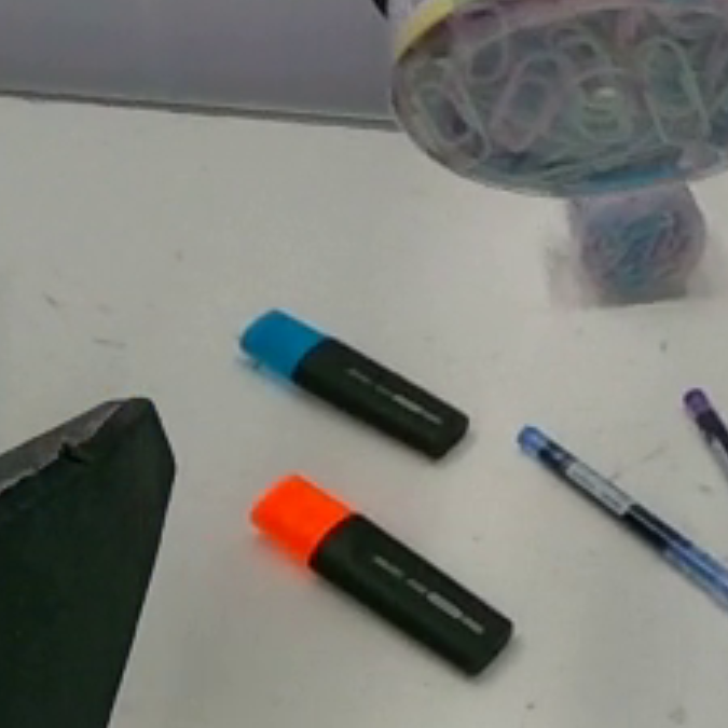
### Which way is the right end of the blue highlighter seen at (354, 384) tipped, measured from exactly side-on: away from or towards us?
Towards

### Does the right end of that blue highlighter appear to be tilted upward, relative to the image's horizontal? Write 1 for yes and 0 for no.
0

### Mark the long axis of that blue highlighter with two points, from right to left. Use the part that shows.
(460, 442) and (245, 325)

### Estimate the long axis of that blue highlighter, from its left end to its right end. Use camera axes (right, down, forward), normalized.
(0.76, 0.41, -0.50)

